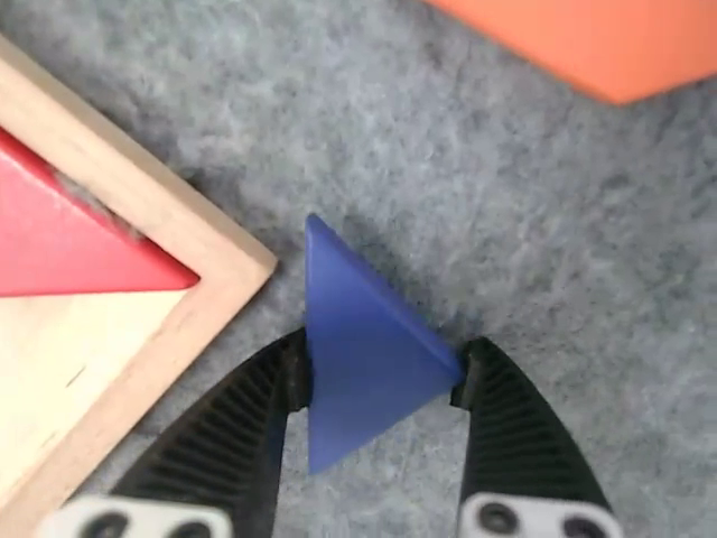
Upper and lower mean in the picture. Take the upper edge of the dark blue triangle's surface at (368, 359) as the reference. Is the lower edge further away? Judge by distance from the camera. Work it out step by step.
Normal (right, down, forward): [-0.06, 0.46, -0.89]
Result: yes
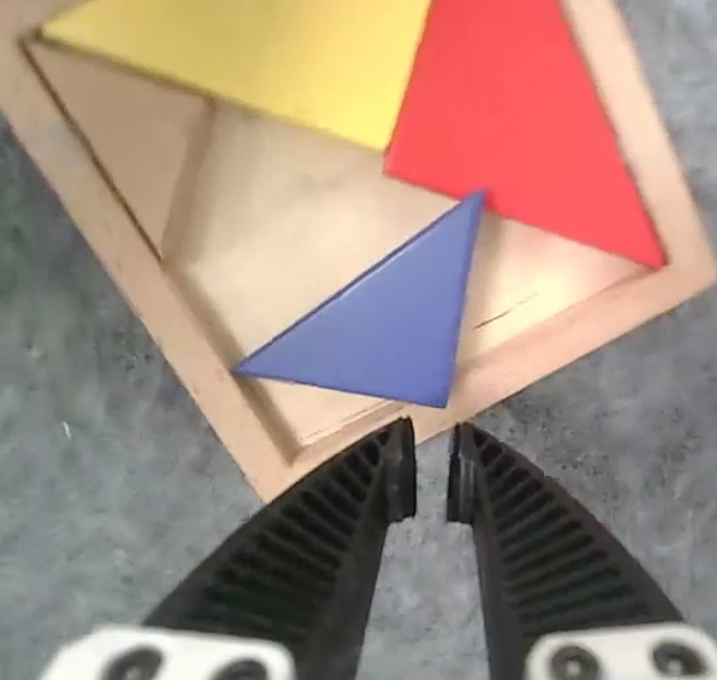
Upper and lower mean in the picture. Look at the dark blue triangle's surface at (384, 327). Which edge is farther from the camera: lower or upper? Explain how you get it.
Normal (right, down, forward): [0.01, 0.20, -0.98]
Result: lower
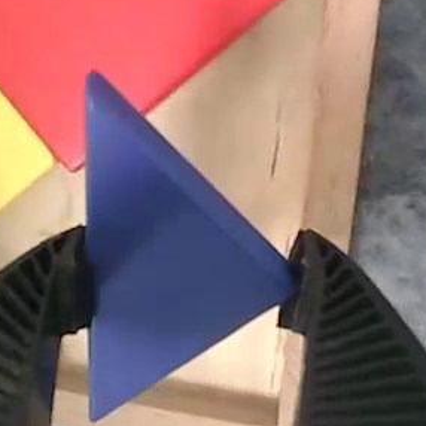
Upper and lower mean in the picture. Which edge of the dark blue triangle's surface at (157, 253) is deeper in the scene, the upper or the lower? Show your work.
Normal (right, down, forward): [-0.13, 0.53, -0.84]
Result: lower
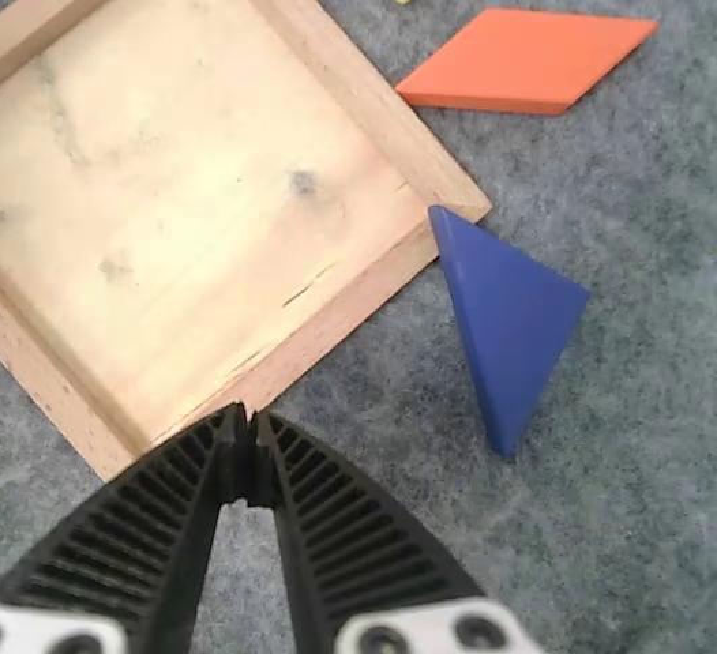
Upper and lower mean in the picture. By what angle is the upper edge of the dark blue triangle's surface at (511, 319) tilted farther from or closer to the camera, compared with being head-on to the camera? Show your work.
Normal (right, down, forward): [0.14, -0.04, -0.99]
Result: farther by 3 deg
